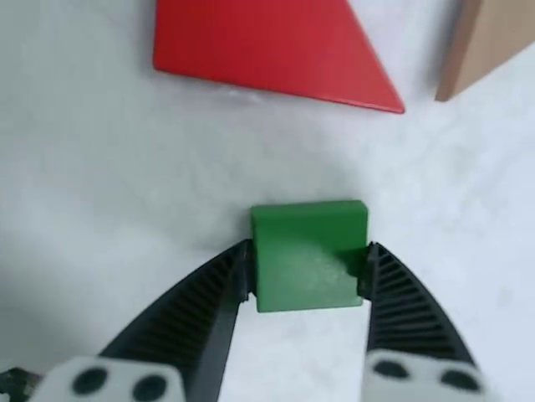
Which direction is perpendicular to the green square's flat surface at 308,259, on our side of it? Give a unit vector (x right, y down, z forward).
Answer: x=0.04, y=0.33, z=-0.94
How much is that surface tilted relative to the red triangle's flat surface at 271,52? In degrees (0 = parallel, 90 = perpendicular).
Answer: 1 degree
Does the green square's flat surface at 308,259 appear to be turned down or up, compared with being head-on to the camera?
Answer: down
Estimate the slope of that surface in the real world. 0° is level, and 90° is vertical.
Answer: 1 degree
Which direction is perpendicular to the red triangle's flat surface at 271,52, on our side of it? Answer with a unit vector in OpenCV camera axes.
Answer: x=0.04, y=0.32, z=-0.95
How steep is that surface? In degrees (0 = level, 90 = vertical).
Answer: 1 degree
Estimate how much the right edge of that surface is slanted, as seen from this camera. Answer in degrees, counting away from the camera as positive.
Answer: 3
